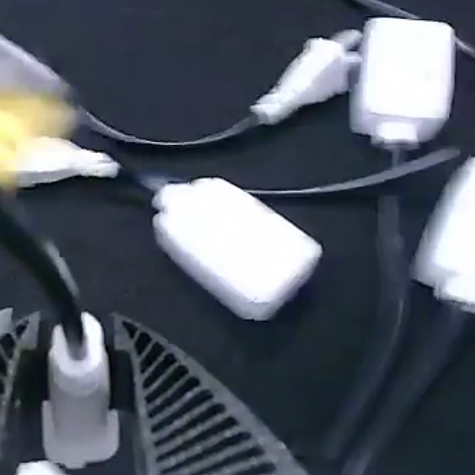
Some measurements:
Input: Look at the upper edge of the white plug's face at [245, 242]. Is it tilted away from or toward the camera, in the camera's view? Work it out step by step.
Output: Normal (right, down, forward): x=0.01, y=-0.47, z=-0.88
Result: away
